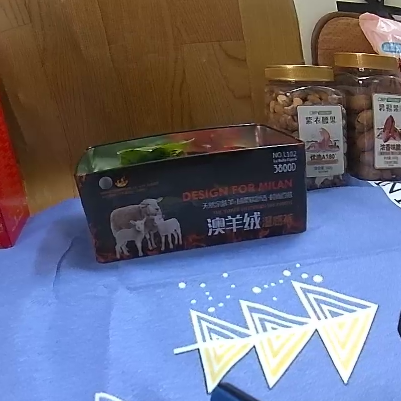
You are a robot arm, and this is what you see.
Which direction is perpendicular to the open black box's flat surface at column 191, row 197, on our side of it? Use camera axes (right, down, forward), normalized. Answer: (0.20, 0.32, -0.93)
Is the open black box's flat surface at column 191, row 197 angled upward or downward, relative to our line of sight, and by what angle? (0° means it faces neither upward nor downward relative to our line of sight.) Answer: 19 degrees downward.
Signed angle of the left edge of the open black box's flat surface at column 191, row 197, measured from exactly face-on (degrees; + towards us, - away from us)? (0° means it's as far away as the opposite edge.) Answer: 11
